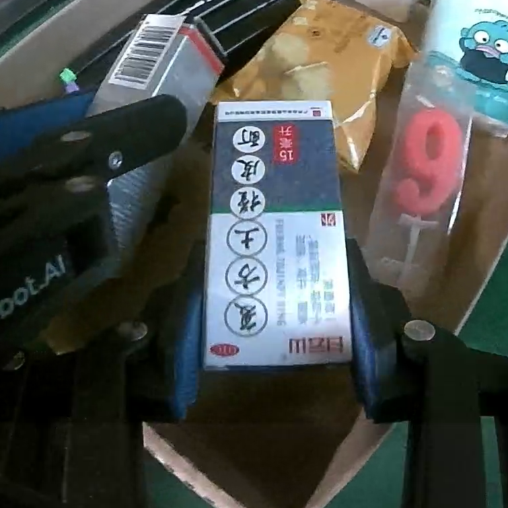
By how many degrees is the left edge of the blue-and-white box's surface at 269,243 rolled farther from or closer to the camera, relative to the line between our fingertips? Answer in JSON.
{"direction": "farther", "degrees": 2}

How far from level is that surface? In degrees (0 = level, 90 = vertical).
4°.

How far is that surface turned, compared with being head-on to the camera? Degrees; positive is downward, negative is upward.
-17

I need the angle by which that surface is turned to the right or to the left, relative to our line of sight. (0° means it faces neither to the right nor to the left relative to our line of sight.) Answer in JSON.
{"direction": "left", "degrees": 2}

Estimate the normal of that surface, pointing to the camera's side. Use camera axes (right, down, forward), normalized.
x=-0.08, y=-0.26, z=-0.96

